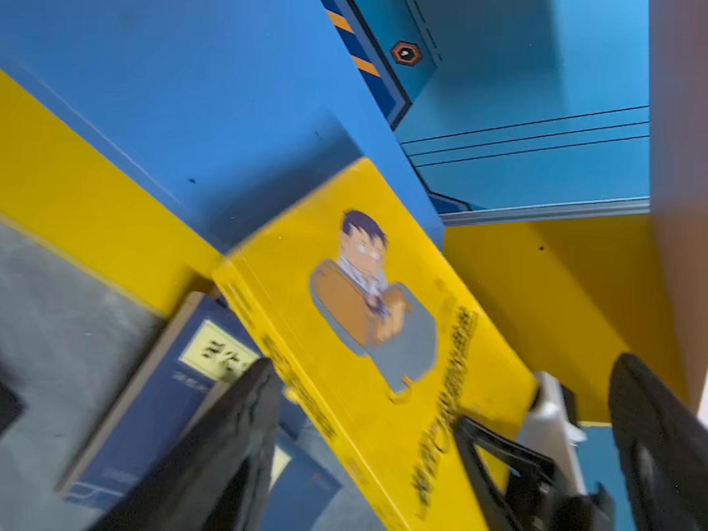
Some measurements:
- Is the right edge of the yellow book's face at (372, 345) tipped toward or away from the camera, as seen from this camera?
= away from the camera
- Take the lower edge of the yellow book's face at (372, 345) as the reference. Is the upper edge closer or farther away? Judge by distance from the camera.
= farther away
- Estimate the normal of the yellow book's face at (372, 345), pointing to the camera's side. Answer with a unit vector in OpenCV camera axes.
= [0.63, -0.30, -0.72]
